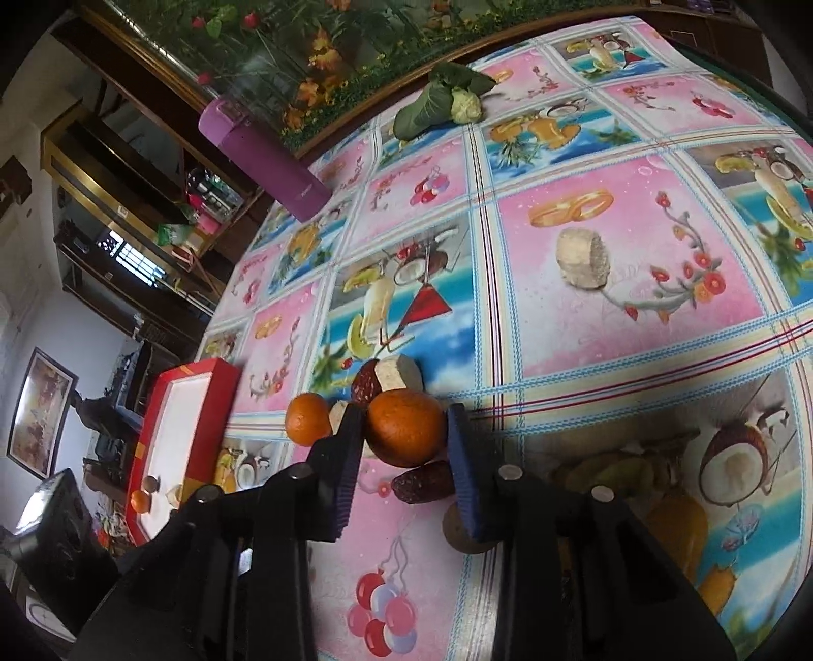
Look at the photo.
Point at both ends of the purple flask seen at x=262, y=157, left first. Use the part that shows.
x=205, y=107 and x=319, y=210
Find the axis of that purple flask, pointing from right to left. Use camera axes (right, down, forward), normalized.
x=-0.54, y=-0.47, z=-0.70
